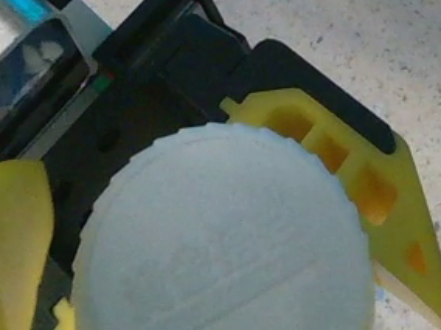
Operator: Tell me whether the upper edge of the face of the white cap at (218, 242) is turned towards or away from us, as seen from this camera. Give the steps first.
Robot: Normal (right, down, forward): [-0.05, -0.31, -0.95]
Result: away from us
